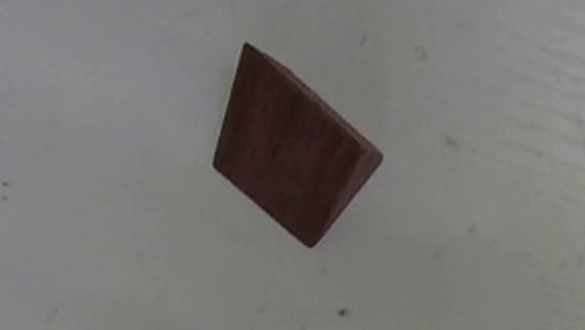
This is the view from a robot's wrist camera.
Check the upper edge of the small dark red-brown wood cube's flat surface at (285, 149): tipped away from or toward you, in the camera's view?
toward me
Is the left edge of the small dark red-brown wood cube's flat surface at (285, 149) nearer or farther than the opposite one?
farther
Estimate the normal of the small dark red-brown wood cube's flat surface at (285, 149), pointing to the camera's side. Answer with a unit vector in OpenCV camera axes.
x=-0.61, y=0.51, z=-0.61
